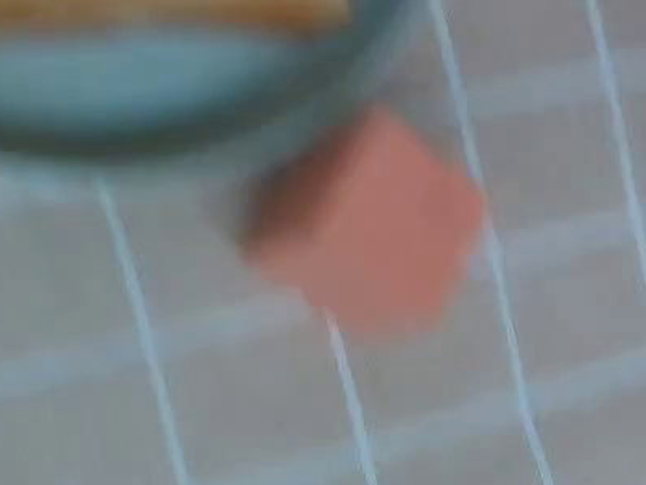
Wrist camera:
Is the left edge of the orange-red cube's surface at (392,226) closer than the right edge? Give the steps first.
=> Normal (right, down, forward): (0.47, -0.16, -0.87)
Result: Yes.
